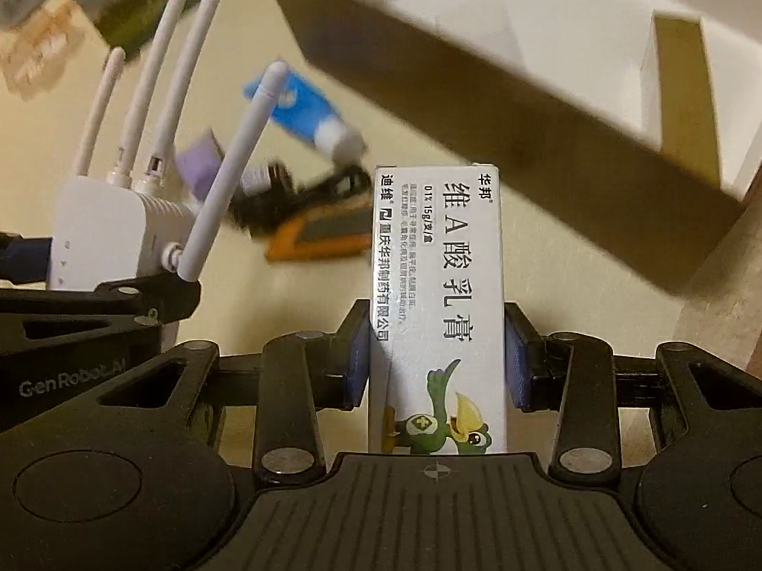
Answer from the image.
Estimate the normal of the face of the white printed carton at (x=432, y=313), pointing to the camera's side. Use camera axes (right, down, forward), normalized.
x=-0.12, y=-0.22, z=-0.97
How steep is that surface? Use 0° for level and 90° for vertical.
10°.
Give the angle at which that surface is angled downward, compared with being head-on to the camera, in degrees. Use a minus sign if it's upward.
-9
